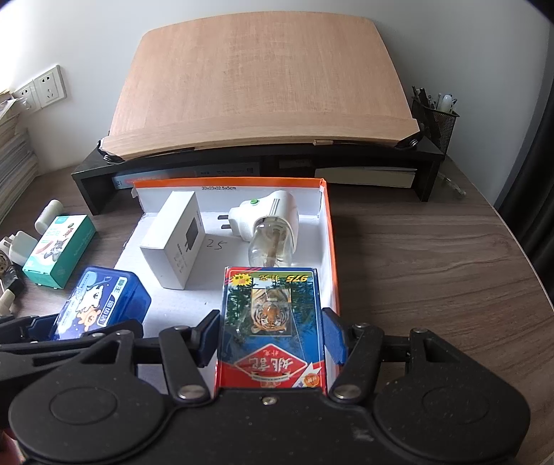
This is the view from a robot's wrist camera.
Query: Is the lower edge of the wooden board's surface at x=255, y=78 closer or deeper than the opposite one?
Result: Closer
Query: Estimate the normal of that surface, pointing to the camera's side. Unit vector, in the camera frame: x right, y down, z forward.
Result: (0.00, -0.18, -0.98)
